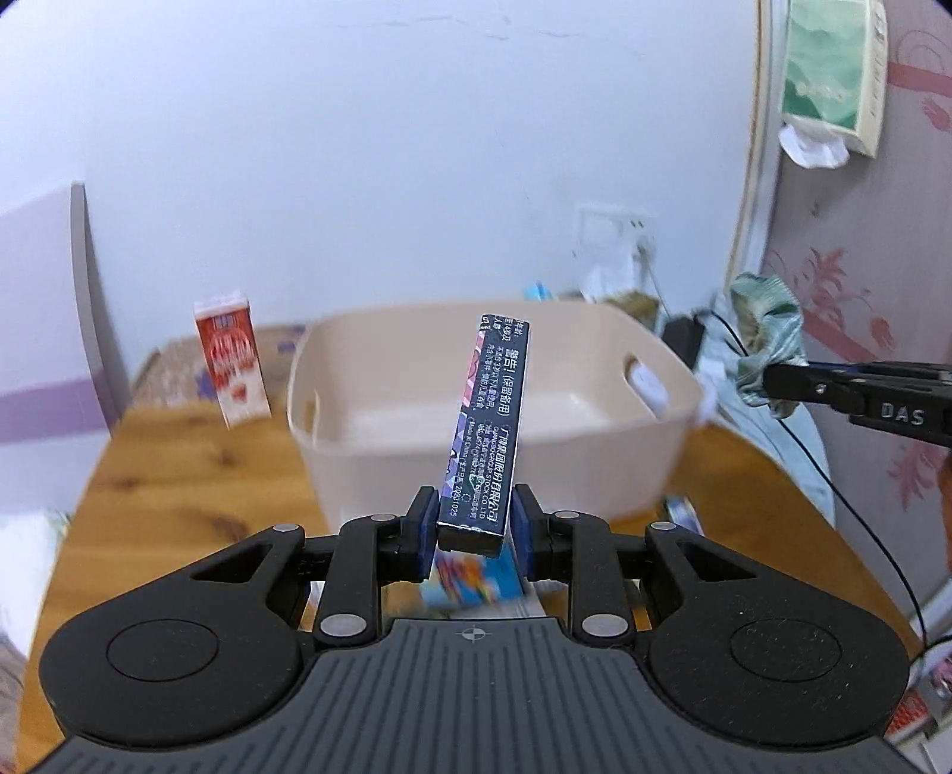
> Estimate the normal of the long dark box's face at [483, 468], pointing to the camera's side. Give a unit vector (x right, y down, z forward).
(0.15, -0.69, -0.71)
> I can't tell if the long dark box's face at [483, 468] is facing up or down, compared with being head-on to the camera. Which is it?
up
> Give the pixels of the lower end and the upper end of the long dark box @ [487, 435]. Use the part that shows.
[466, 554] and [507, 317]
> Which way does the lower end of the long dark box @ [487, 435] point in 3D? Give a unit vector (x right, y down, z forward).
(-0.15, 0.71, -0.69)
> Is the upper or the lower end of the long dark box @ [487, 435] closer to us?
the lower end
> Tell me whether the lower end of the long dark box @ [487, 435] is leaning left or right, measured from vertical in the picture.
left
